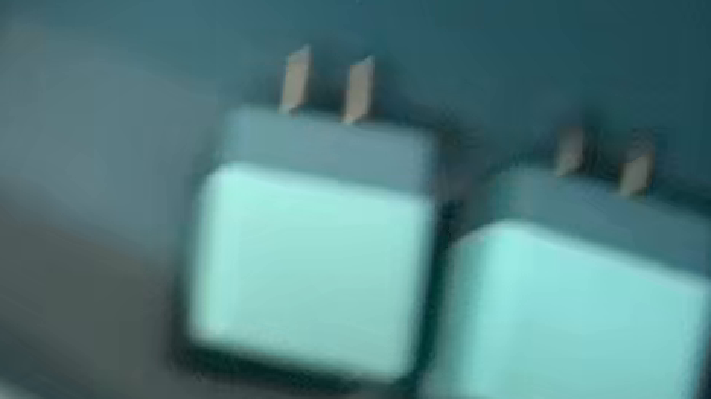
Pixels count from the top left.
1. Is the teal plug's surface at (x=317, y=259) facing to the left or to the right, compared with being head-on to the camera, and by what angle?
to the right by 18 degrees
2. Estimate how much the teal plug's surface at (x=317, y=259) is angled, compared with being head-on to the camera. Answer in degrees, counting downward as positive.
-8
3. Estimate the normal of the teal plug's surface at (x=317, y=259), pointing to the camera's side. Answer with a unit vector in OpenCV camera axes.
x=0.34, y=-0.18, z=-0.92
